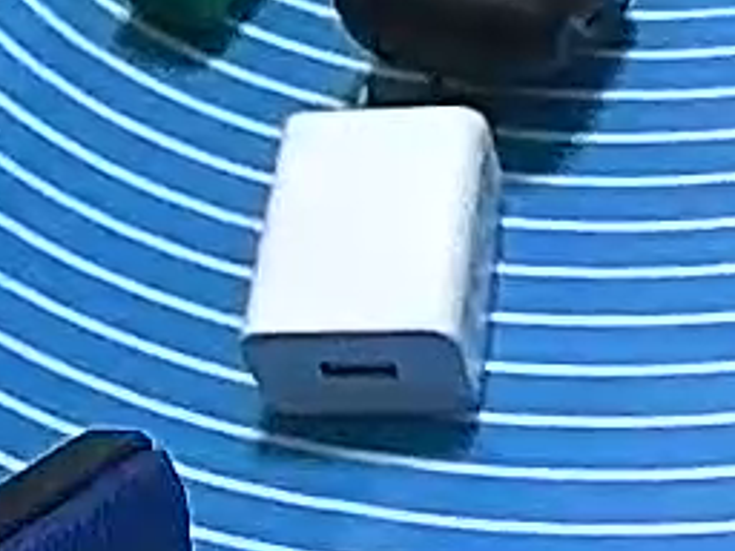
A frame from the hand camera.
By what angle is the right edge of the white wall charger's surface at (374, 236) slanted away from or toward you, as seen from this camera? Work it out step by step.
Normal (right, down, forward): x=-0.21, y=-0.62, z=-0.76
Result: toward me by 16°
